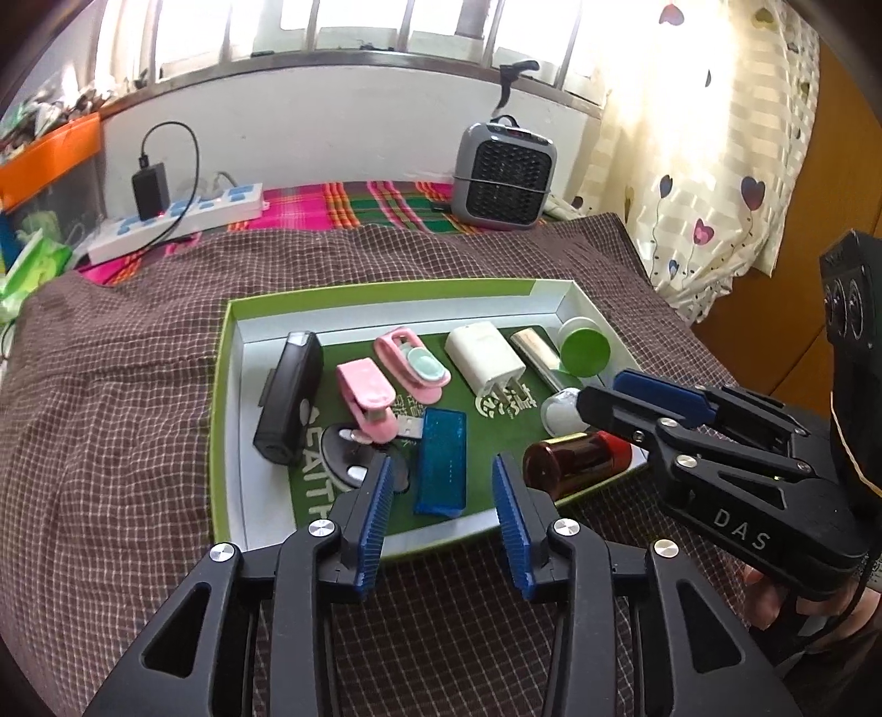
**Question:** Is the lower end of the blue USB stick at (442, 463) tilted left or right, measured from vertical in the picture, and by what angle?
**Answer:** left by 1°

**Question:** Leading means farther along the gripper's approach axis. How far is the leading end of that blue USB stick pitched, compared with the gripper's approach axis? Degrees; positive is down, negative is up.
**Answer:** -35

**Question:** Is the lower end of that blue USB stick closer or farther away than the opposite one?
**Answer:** closer

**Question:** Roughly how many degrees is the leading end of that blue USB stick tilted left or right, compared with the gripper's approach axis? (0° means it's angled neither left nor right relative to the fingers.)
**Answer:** right by 2°

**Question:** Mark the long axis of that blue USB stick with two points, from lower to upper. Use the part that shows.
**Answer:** (441, 517) and (444, 408)

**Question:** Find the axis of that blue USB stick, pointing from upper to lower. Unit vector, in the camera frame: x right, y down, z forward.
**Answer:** [-0.02, 0.73, -0.68]

